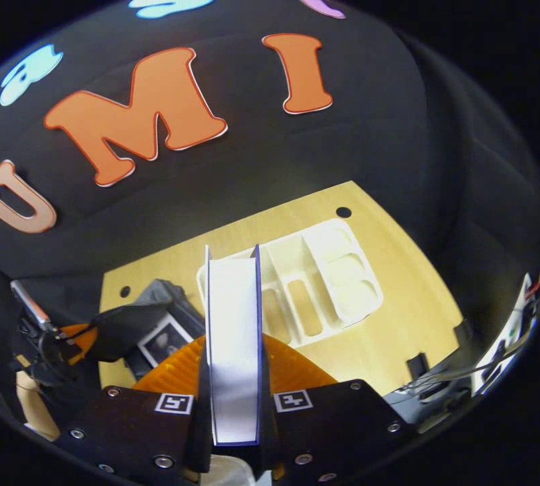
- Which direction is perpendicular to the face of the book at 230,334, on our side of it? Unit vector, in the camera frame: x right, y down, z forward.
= x=0.21, y=-0.35, z=-0.91
